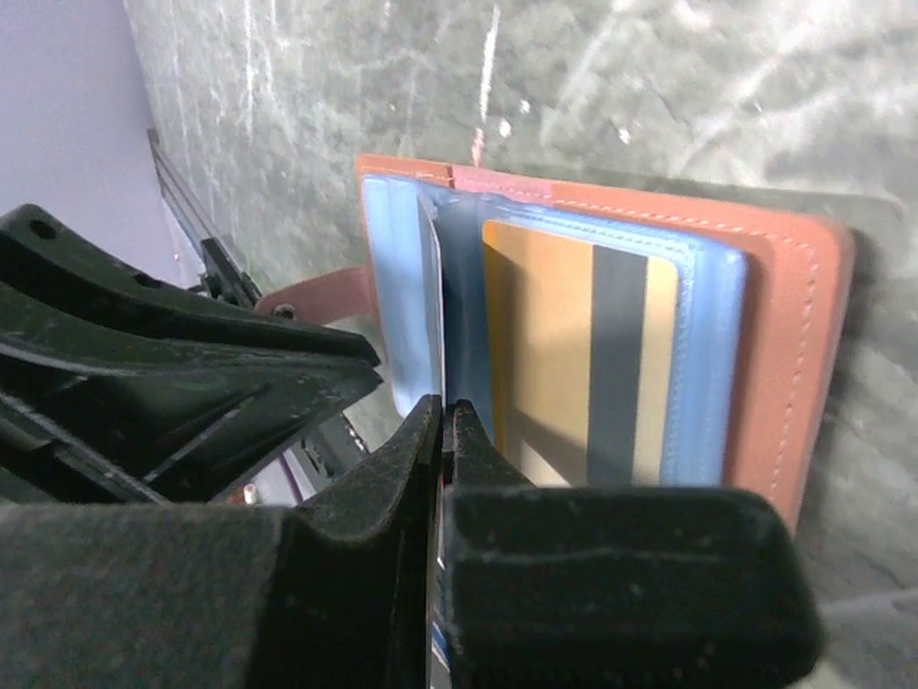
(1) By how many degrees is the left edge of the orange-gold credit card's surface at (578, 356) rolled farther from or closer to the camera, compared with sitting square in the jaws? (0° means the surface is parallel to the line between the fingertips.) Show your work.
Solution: Normal (right, down, forward): (-0.84, 0.28, -0.46)
Line between the fingertips: (1.00, 0.01, -0.02)
Result: 56° farther from the camera
